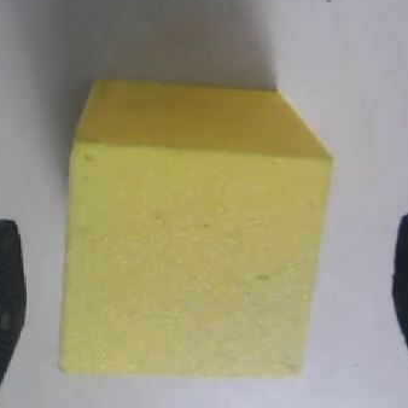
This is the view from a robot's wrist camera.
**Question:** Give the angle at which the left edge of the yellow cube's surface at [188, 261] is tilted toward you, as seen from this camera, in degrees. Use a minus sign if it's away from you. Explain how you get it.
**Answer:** Normal (right, down, forward): (0.10, 0.41, -0.90)
Result: 5

